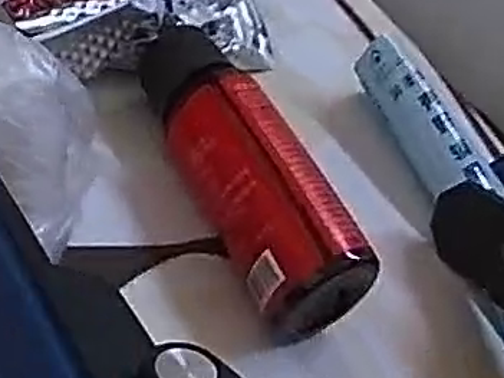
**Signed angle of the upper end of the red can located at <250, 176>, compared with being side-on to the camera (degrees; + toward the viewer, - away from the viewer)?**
-30

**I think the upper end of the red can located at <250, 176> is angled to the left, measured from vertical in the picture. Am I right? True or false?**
True.

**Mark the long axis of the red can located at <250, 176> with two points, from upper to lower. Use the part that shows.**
<153, 38> and <337, 318>

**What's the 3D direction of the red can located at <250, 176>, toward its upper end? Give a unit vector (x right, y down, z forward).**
(-0.51, -0.72, 0.47)

